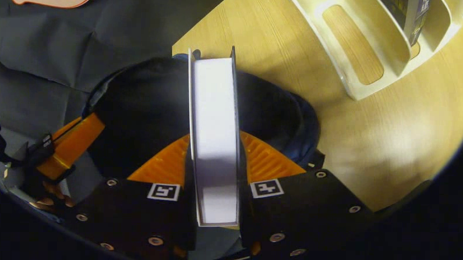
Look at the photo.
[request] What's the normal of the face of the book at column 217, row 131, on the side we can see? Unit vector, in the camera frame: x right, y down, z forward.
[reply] (0.05, 0.08, -1.00)
